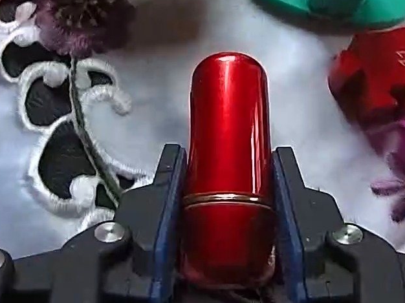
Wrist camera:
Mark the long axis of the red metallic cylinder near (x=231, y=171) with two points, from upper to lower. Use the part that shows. (x=233, y=52) and (x=228, y=289)
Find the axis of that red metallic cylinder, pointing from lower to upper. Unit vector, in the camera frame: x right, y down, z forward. [0.05, -0.95, 0.31]
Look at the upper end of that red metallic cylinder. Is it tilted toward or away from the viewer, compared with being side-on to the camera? Away.
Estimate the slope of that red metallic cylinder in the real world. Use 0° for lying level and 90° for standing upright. 3 degrees.
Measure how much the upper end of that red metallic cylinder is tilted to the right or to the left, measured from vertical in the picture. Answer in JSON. {"direction": "right", "degrees": 1}
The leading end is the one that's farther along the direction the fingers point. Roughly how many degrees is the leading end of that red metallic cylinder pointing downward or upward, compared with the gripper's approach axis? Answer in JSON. {"direction": "up", "degrees": 42}
